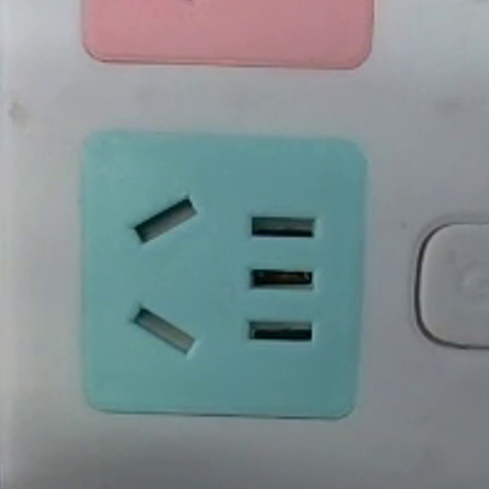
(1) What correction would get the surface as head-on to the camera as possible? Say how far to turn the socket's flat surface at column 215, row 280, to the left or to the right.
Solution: Turn it 7° right
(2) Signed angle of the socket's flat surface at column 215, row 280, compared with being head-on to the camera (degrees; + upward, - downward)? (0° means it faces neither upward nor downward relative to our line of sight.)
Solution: -4
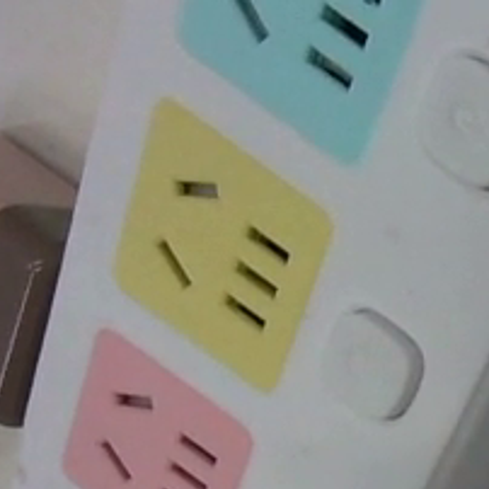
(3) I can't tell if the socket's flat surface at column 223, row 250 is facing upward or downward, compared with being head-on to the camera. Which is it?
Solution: Down
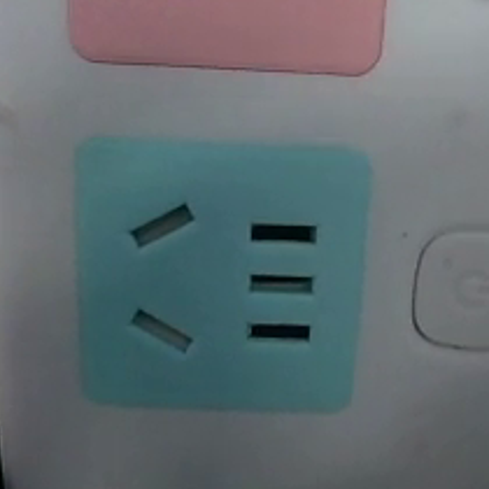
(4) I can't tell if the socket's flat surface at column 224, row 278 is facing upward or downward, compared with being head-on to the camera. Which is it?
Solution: Down
